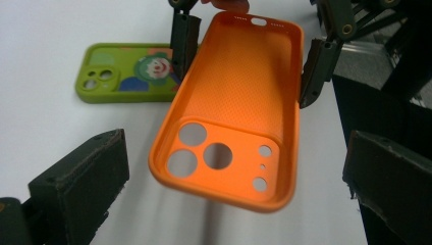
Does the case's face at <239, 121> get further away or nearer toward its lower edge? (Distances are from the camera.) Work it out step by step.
Normal (right, down, forward): [0.04, -0.52, -0.85]
Result: Nearer.
